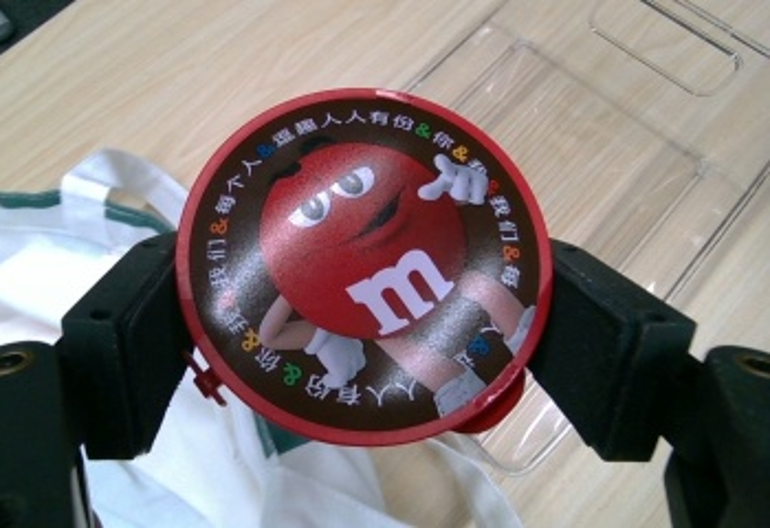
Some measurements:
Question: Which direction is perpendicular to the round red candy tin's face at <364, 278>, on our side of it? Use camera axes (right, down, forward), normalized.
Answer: (0.14, -0.20, -0.97)

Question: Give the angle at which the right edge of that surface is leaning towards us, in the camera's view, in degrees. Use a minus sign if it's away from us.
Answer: -6

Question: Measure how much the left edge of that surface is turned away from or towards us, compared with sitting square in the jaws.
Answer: 1° towards

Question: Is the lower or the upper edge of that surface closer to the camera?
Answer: lower

